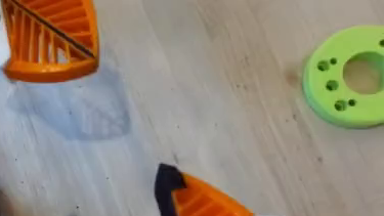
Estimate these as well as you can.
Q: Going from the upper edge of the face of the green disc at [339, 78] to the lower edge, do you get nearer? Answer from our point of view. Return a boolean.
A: True
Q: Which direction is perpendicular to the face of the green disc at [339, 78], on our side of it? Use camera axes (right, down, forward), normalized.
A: [0.04, -0.27, -0.96]
